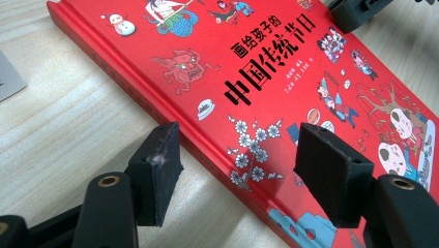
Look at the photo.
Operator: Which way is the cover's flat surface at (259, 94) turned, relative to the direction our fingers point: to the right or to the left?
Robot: Right
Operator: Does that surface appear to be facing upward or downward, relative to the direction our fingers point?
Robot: Up
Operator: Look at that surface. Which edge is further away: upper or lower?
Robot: Upper
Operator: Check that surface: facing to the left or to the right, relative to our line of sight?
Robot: Right
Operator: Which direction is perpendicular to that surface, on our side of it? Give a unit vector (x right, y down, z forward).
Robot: x=0.35, y=-0.35, z=-0.87
